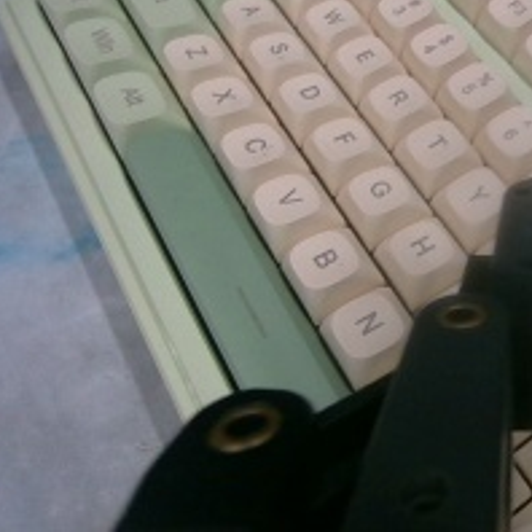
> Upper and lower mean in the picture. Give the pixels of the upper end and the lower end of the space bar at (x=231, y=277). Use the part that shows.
(x=145, y=129) and (x=311, y=415)
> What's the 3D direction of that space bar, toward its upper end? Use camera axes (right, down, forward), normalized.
(-0.42, -0.73, 0.54)
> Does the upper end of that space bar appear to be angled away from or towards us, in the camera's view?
away
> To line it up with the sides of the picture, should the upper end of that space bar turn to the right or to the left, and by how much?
turn it right by 30°
